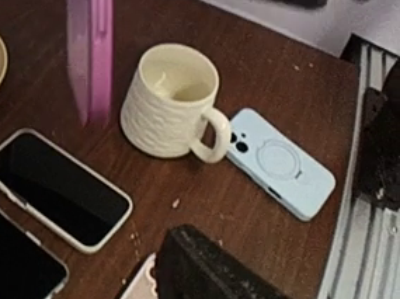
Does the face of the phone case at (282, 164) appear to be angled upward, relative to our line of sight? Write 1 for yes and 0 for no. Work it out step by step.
Normal (right, down, forward): (0.29, -0.57, -0.77)
Result: 1
